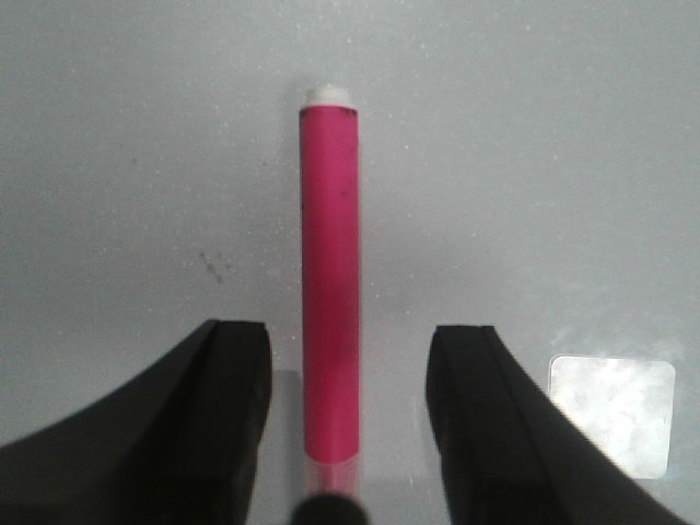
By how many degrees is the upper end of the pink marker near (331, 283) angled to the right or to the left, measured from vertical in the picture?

1 deg left

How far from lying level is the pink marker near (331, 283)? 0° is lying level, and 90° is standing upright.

2 deg

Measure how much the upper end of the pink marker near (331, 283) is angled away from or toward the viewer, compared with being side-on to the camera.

6 deg toward

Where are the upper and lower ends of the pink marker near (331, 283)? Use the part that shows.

(328, 85) and (333, 495)

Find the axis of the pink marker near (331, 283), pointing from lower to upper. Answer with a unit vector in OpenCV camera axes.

[-0.01, -1.00, -0.06]

